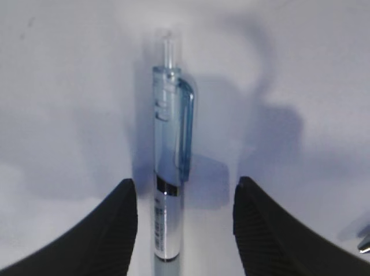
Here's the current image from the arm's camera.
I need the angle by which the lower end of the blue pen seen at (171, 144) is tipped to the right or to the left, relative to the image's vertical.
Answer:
0 deg
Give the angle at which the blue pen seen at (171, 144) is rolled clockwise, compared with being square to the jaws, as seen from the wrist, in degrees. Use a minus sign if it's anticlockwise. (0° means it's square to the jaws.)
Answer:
1
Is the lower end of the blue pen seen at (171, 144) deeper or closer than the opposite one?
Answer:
Deeper
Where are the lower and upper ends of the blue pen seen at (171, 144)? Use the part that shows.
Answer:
(170, 261) and (171, 33)
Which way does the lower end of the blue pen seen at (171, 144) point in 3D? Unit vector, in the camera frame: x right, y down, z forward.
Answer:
x=-0.02, y=0.96, z=0.28
